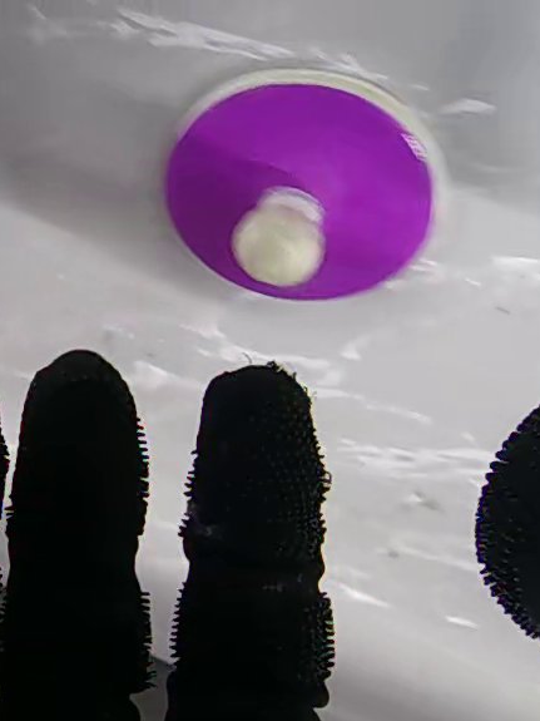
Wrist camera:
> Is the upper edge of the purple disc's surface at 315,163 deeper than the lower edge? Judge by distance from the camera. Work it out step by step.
Normal (right, down, forward): x=-0.25, y=0.74, z=-0.62
Result: No
